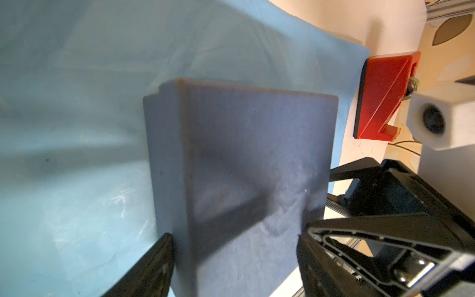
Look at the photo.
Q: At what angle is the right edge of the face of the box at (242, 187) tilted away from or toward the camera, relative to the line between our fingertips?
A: away by 36°
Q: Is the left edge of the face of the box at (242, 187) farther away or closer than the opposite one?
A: closer
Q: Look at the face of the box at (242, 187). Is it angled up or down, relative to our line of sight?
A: down
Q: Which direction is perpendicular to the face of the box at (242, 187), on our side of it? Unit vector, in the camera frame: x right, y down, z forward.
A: [0.60, 0.14, -0.79]
